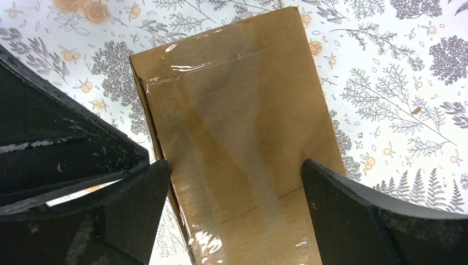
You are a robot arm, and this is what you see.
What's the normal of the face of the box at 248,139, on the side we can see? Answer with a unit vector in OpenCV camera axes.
x=0.03, y=0.02, z=-1.00
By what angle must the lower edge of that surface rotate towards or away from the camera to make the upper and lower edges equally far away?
turn it 3 degrees towards the camera
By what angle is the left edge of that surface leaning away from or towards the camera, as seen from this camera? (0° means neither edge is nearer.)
5 degrees towards
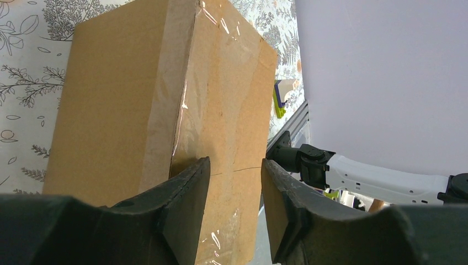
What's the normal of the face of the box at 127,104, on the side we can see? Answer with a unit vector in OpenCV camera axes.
x=-0.54, y=-0.13, z=-0.83
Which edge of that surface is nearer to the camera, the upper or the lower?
lower
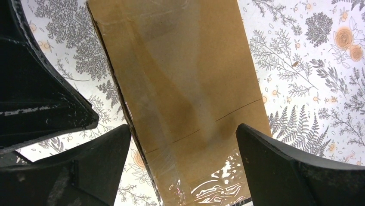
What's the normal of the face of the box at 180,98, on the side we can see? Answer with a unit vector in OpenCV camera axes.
x=0.15, y=0.08, z=-0.98
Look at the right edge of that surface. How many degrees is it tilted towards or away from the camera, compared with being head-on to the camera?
8 degrees away
